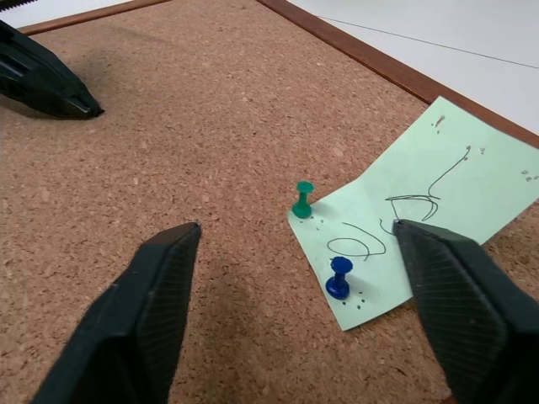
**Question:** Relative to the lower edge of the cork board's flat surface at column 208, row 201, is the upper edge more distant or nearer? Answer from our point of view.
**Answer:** more distant

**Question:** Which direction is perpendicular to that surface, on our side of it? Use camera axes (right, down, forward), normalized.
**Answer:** x=-0.05, y=-0.65, z=-0.75

